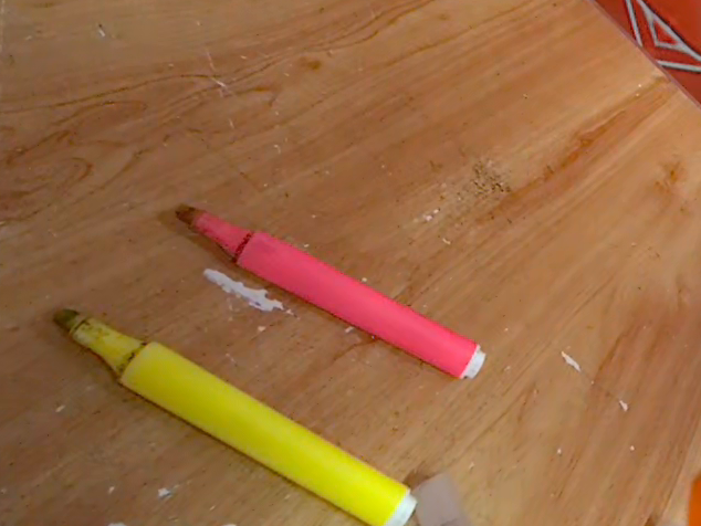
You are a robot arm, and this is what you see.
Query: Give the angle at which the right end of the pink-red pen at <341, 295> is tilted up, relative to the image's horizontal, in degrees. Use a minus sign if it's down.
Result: -27
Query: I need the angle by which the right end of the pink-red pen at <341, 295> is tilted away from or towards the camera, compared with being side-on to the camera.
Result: 2° towards.
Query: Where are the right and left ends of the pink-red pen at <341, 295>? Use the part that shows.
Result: <480, 367> and <178, 211>
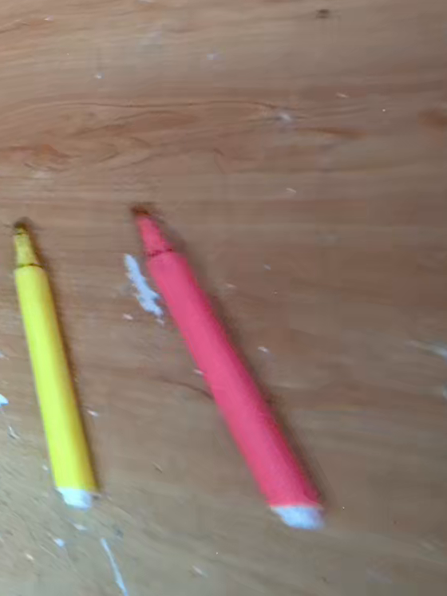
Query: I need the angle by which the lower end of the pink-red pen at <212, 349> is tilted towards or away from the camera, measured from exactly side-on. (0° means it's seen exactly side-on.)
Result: 10° towards.
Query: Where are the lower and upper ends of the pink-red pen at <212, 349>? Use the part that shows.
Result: <306, 528> and <139, 211>
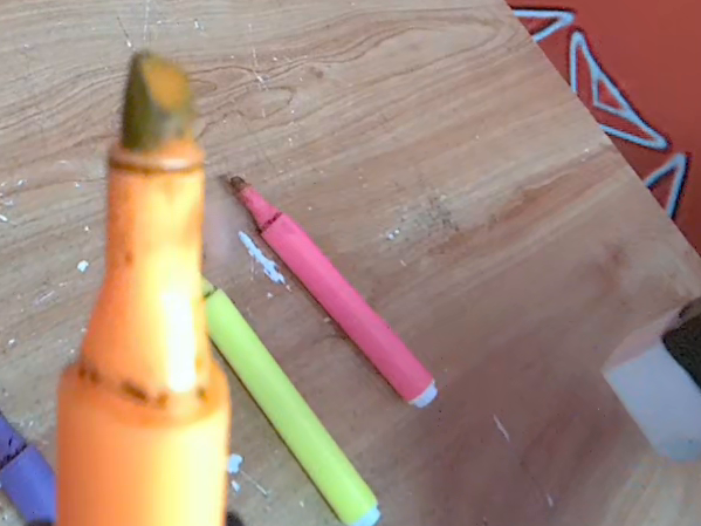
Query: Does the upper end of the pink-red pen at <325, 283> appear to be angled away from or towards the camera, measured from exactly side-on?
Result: Towards.
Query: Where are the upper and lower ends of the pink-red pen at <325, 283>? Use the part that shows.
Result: <231, 176> and <431, 402>
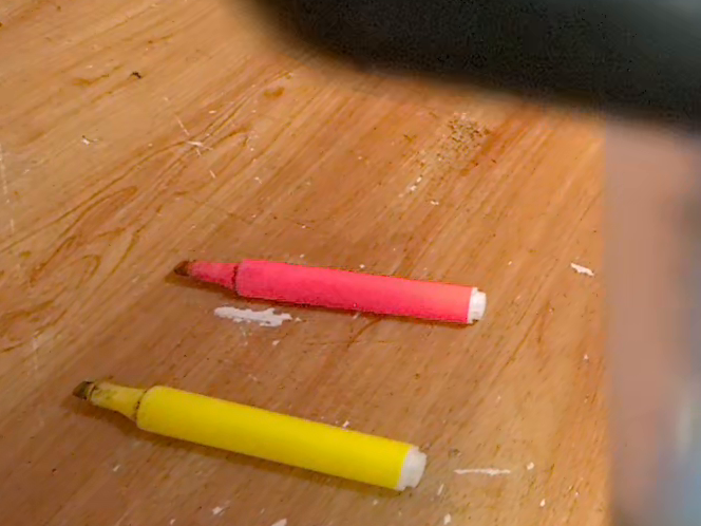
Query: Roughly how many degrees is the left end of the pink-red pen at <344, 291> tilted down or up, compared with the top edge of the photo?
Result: 7° up.
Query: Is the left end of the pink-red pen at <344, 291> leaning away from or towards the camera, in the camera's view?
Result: Away.
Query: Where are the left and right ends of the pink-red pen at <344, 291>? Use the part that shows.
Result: <179, 270> and <483, 309>
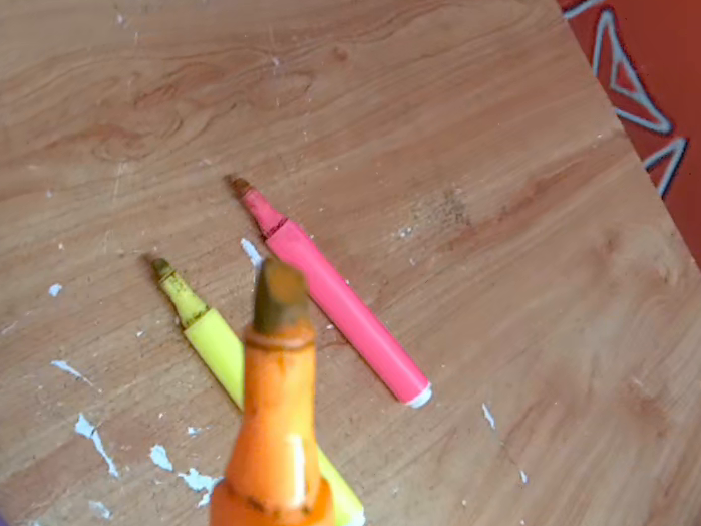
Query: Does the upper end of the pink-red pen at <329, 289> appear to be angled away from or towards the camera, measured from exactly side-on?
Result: Towards.
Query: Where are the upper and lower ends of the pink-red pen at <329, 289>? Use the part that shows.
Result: <236, 176> and <425, 404>
